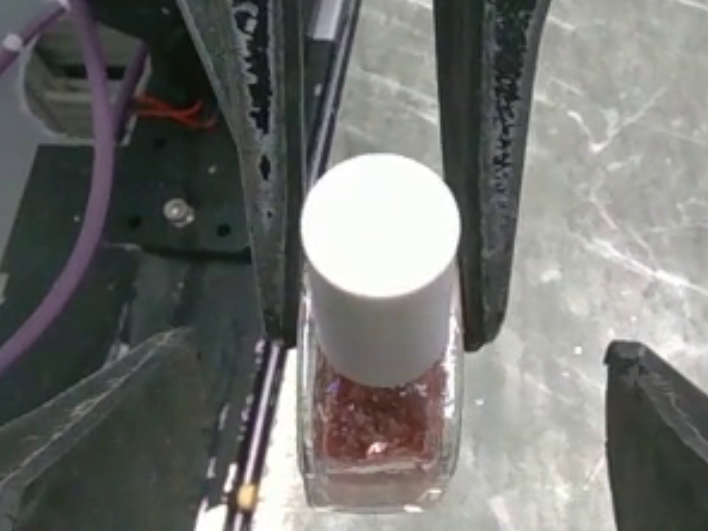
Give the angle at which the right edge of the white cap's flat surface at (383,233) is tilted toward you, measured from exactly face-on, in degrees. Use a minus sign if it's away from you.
-1

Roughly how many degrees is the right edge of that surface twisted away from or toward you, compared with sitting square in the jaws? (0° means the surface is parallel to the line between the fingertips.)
Away by 5°.

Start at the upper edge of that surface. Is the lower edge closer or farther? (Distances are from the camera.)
Closer.

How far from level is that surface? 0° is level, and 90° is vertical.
17°.

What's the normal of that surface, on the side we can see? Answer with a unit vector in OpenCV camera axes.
(-0.01, -0.19, -0.98)

